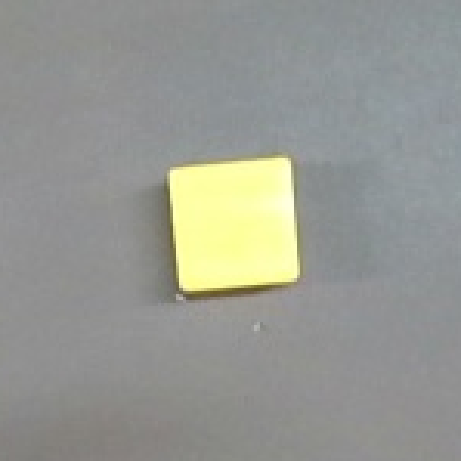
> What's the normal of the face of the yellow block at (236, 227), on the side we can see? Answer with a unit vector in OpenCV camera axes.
[-0.03, -0.05, -1.00]
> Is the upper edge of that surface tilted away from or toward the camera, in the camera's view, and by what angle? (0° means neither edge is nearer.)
away from the camera by 3 deg
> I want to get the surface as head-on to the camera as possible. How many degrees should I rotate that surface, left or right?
turn it right by 2 deg
